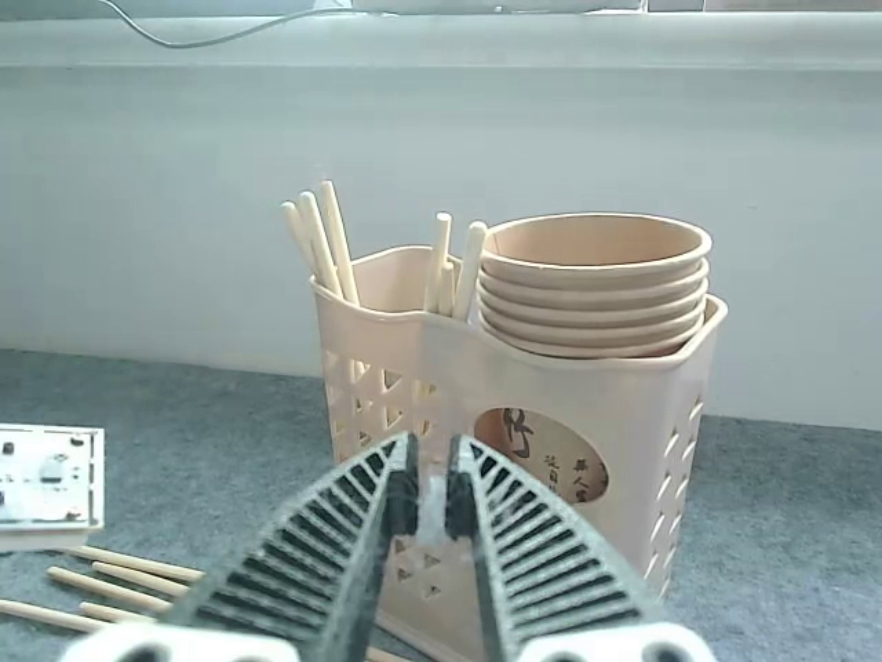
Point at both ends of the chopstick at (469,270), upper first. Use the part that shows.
(479,221) and (459,319)
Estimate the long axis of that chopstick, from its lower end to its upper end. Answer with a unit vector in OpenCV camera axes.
[0.13, -0.76, -0.63]
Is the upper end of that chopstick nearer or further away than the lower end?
nearer
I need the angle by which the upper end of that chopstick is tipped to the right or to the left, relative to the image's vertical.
right by 11 degrees
